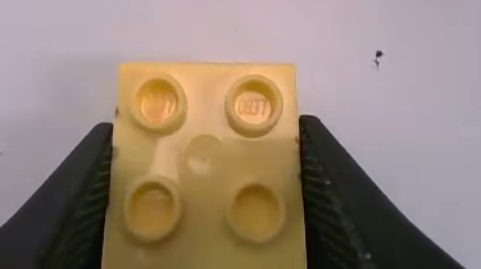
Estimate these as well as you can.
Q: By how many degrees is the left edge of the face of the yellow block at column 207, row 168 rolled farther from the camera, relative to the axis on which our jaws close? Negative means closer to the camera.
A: 1
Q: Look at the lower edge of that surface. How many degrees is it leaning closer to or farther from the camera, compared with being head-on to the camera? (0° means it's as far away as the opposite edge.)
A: closer to the camera by 2°
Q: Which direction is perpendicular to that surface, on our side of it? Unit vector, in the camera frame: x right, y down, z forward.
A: x=0.05, y=-0.10, z=-0.99
